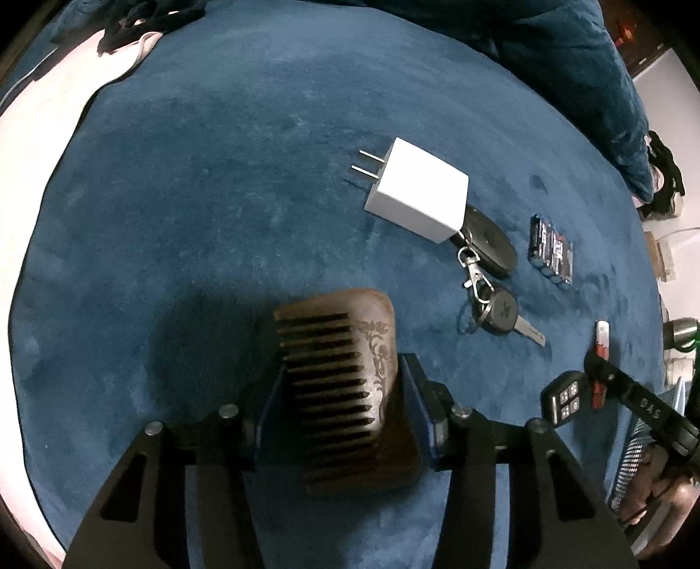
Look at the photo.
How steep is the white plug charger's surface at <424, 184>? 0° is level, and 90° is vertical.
9 degrees.
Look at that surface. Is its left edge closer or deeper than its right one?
Closer.
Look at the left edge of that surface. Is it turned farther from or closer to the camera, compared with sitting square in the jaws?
Closer.
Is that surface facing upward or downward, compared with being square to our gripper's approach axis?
Up.
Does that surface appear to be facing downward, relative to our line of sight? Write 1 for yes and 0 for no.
0
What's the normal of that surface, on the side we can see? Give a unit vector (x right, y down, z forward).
[0.21, -0.15, -0.97]
